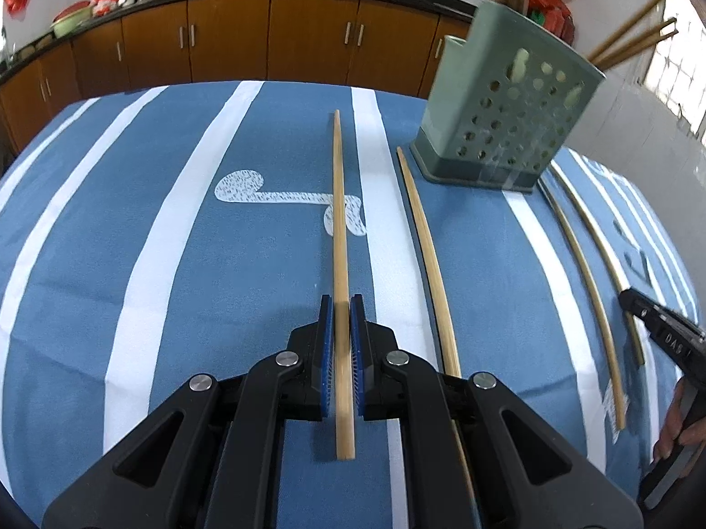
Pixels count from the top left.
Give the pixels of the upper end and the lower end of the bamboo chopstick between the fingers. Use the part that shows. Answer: (336, 110) and (346, 459)
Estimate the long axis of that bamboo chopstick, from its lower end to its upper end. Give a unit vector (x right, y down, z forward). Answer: [-0.05, -0.83, 0.56]
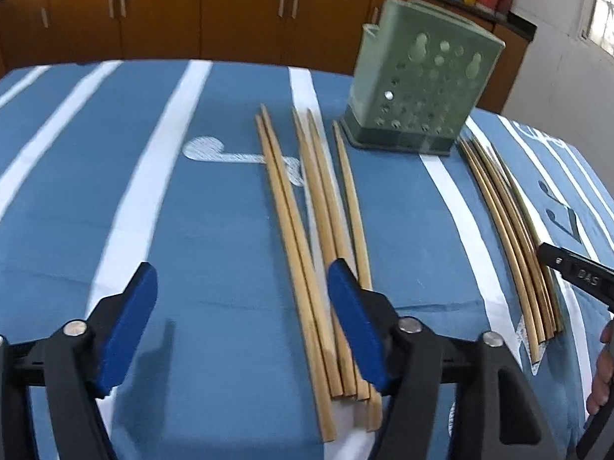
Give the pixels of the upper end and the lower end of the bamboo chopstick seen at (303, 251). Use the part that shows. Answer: (262, 104) and (337, 397)
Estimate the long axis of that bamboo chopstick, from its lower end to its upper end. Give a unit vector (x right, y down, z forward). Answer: [-0.23, -0.79, 0.56]
